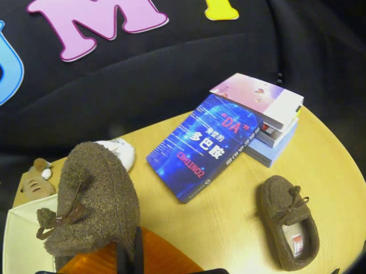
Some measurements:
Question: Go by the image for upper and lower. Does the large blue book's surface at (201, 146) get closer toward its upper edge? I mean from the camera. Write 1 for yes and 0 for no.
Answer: 0

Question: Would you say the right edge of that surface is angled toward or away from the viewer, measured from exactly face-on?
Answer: Toward.

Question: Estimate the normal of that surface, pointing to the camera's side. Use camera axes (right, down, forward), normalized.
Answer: x=-0.40, y=-0.50, z=-0.77

